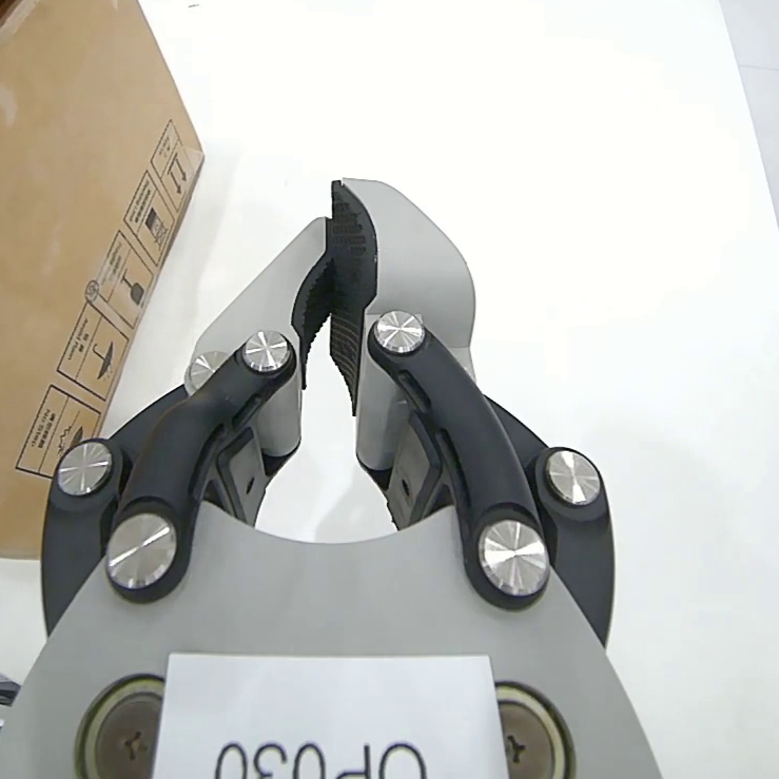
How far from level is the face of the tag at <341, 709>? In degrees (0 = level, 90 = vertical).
23°
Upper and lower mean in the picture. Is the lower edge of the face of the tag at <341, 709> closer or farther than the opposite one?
Closer
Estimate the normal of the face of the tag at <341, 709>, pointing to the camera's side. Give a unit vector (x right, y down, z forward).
[0.06, -0.61, -0.79]
